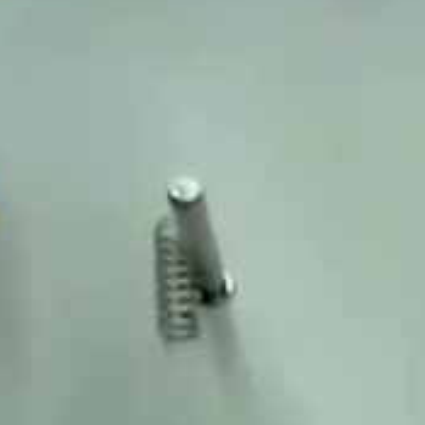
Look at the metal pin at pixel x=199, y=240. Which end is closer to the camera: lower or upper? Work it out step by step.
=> Ends: lower x=219, y=303; upper x=180, y=177
Axis, upper to lower (right, down, forward): (0.17, 0.66, 0.73)
Result: the upper end
